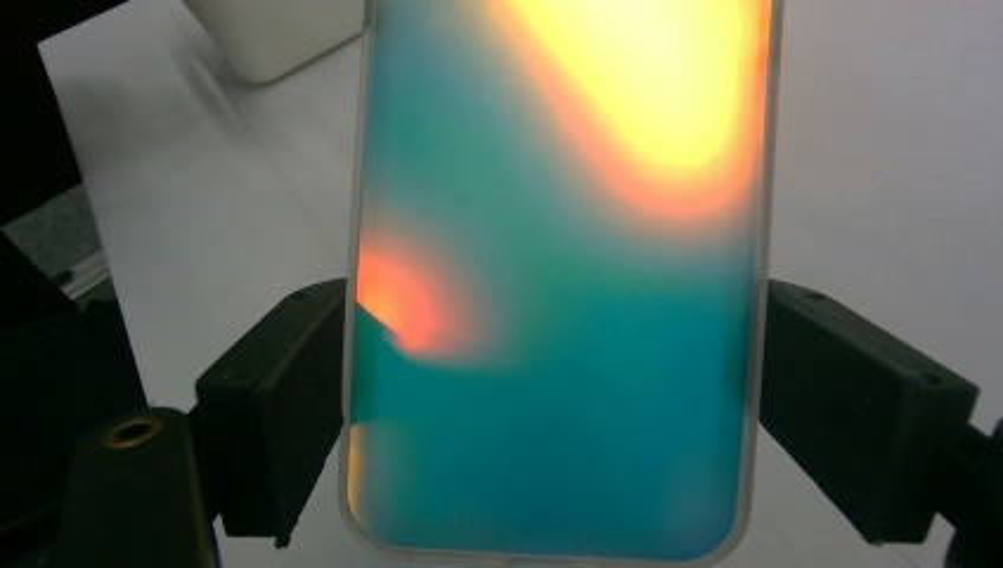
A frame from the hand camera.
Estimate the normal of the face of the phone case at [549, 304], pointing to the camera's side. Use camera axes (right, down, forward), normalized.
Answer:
x=-0.04, y=0.03, z=-1.00
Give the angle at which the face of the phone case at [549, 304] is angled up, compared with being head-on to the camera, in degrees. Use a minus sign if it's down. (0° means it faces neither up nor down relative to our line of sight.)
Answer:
-4
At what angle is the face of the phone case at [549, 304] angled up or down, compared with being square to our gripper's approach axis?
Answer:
up by 16 degrees
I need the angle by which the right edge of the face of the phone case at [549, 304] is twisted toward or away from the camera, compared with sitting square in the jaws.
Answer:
toward by 3 degrees
